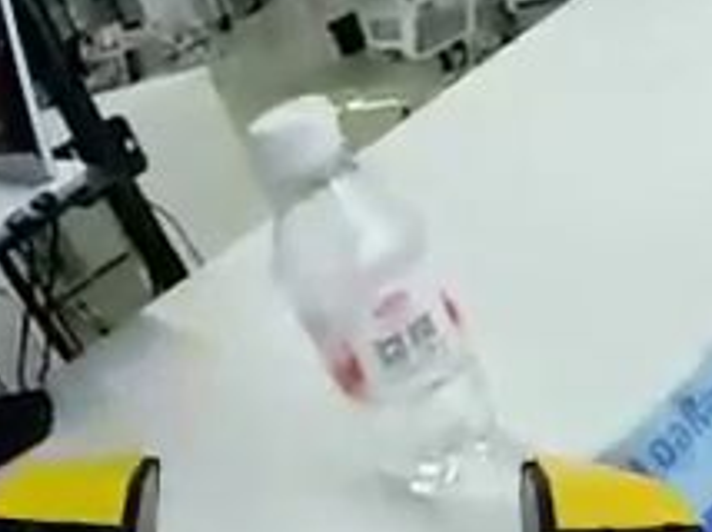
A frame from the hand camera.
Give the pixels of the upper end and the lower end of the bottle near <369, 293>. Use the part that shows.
<280, 105> and <458, 480>
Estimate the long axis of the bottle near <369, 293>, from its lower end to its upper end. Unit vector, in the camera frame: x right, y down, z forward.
x=-0.41, y=-0.87, z=-0.29
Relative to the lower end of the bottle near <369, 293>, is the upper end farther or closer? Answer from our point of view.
closer
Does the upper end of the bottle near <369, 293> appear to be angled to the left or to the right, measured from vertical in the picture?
left
